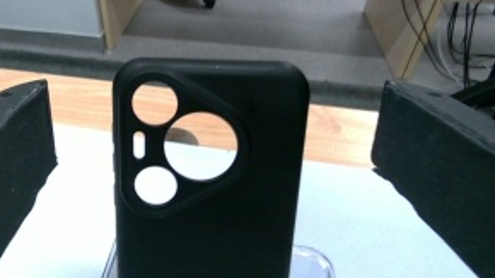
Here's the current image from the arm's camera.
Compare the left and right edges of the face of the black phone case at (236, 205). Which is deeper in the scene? Right
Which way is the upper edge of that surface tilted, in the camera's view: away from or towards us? Towards
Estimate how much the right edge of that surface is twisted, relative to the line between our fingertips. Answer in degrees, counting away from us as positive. 1
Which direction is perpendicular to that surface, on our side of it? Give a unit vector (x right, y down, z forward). x=0.19, y=0.40, z=-0.90
